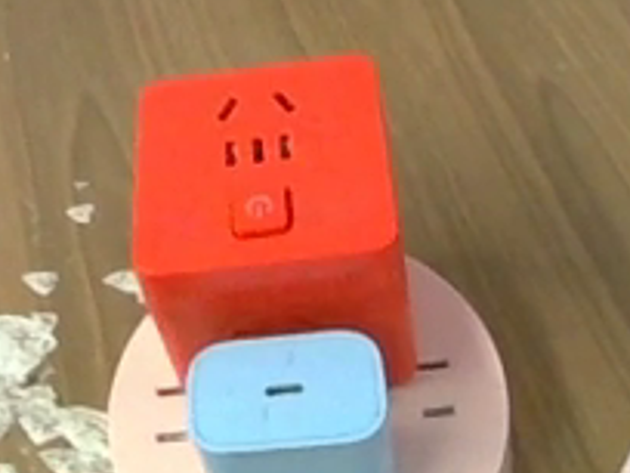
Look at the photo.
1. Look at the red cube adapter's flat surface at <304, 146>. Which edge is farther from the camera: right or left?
Left.
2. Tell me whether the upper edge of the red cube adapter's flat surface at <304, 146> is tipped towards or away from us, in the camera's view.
Away.
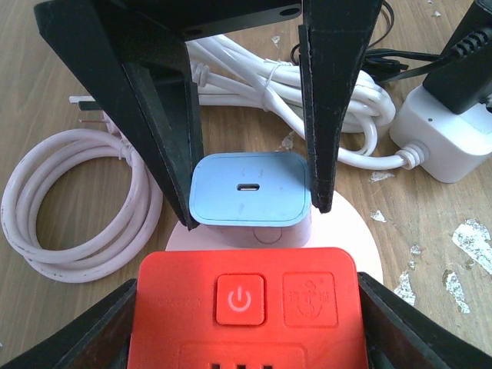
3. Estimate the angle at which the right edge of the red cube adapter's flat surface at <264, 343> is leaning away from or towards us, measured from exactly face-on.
Towards by 5 degrees.
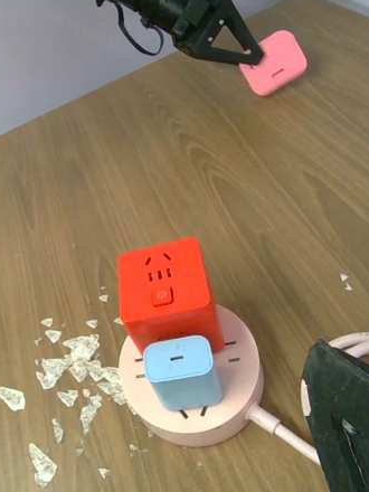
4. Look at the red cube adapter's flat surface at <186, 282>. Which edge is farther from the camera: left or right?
Left.
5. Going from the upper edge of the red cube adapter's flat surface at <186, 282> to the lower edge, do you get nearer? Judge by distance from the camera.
Yes.
